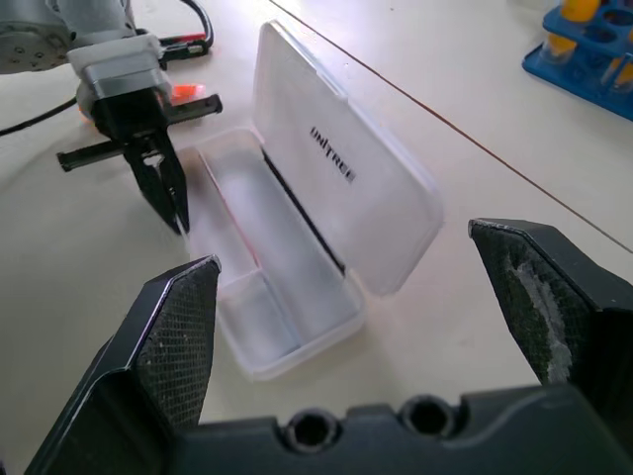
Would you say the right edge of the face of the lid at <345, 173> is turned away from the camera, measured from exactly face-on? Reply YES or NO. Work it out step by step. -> Normal (right, down, forward): x=-0.83, y=0.19, z=-0.53
Result: NO
